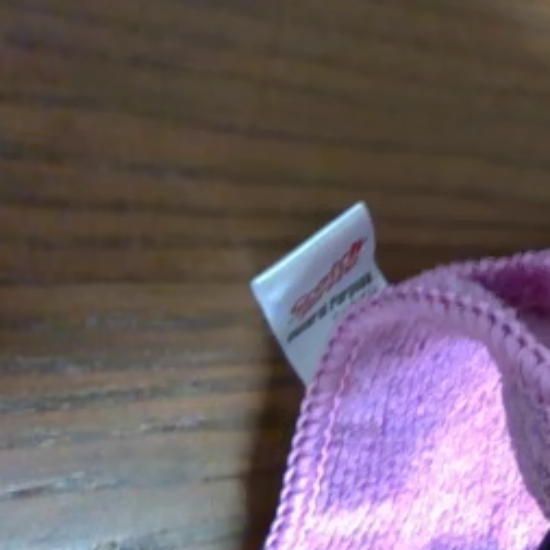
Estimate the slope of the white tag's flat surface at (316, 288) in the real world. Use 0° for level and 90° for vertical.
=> 1°.
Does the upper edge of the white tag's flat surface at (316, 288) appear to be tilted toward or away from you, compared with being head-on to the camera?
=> Toward.
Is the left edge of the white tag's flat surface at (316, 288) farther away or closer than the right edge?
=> Closer.
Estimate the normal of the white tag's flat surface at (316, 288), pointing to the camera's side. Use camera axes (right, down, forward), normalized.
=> [0.25, 0.17, -0.95]
